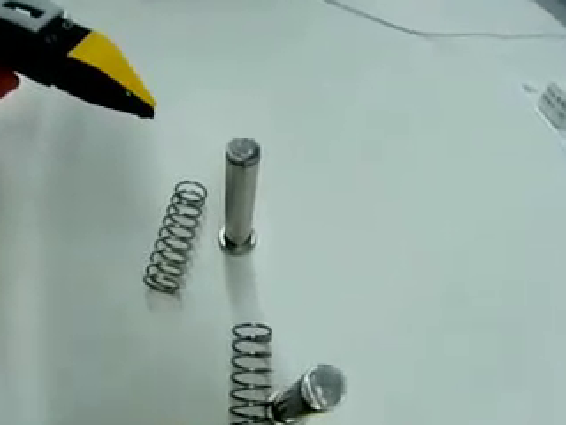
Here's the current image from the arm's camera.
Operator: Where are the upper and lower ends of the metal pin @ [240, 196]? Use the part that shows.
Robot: [245, 138] and [236, 254]
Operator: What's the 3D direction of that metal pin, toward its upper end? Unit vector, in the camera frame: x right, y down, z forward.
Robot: (0.14, -0.58, -0.80)
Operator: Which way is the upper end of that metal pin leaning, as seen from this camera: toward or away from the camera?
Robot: toward the camera
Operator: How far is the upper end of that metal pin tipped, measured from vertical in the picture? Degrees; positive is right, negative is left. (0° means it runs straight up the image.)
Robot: 4
